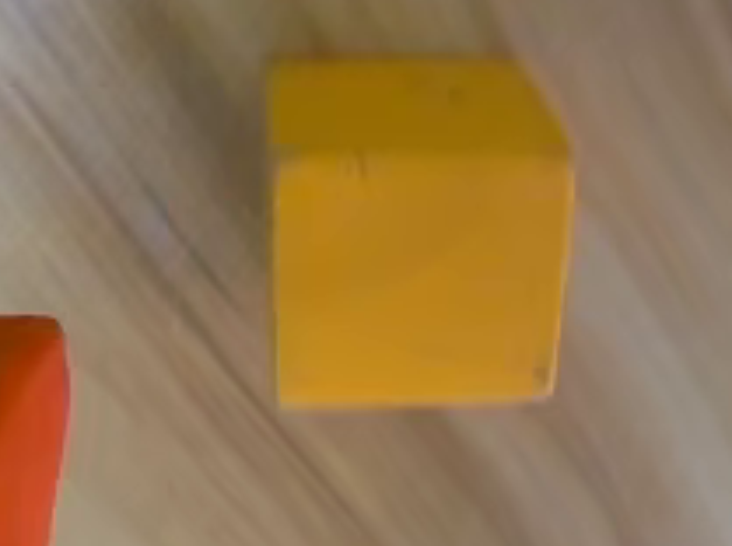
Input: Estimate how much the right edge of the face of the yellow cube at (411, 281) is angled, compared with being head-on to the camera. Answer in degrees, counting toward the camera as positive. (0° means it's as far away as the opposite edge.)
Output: -7
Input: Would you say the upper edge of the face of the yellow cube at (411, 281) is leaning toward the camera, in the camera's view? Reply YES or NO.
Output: YES
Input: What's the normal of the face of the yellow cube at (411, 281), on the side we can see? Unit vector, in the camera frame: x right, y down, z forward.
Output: x=0.09, y=0.43, z=-0.90
